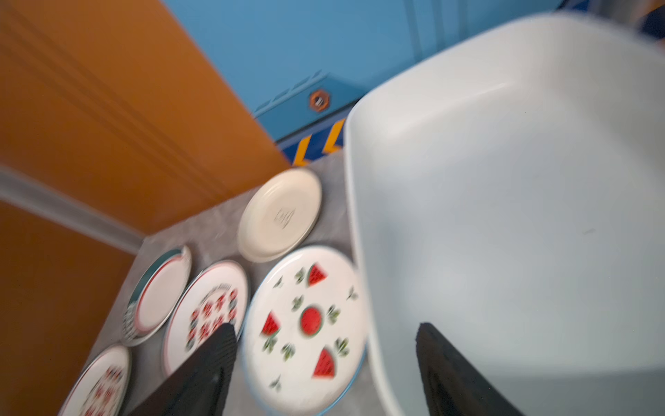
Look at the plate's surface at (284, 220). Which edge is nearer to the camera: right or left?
The right edge.

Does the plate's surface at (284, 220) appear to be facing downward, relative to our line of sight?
No.

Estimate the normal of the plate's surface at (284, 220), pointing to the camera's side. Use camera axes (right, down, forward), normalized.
x=-0.45, y=-0.50, z=-0.74

